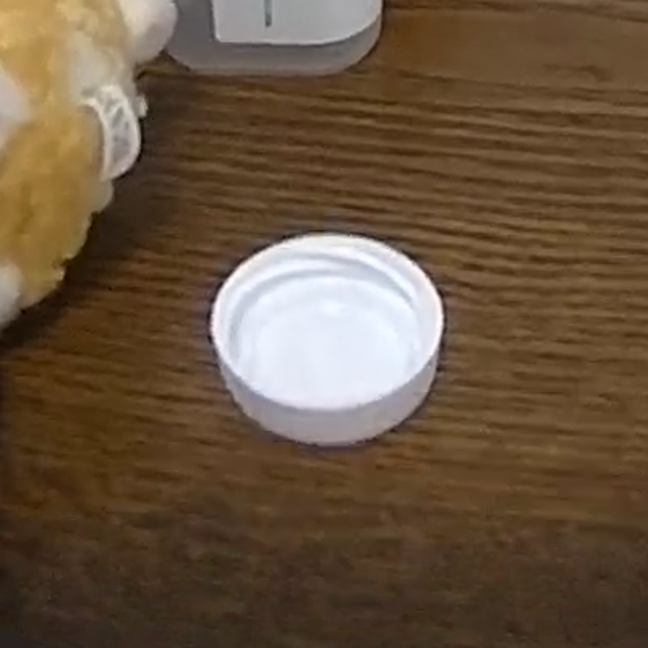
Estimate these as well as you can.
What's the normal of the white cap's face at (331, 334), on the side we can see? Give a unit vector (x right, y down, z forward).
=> [-0.04, -0.64, -0.77]
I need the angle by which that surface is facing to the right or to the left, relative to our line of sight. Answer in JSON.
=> {"direction": "left", "degrees": 3}
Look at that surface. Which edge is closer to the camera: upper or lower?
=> The lower edge.
